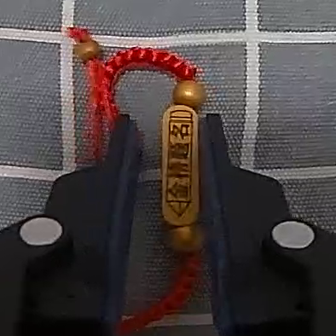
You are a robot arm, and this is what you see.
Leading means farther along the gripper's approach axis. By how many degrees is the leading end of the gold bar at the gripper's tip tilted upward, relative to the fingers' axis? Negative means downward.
55
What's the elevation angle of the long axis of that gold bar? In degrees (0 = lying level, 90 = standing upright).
1 deg
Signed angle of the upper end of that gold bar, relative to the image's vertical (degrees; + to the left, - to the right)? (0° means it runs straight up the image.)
1
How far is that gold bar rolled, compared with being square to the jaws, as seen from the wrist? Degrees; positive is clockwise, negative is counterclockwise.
-1
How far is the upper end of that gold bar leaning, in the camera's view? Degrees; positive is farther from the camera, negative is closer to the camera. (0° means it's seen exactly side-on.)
3
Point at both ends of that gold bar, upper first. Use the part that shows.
(x=178, y=104) and (x=181, y=226)
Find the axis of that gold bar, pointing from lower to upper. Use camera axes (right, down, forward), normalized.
x=-0.02, y=-1.00, z=0.05
